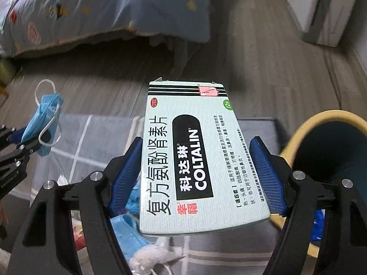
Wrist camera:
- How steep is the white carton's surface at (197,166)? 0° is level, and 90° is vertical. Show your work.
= Normal (right, down, forward): [0.05, -0.58, -0.81]
Up: [-0.16, -0.37, -0.91]
Result: 18°.
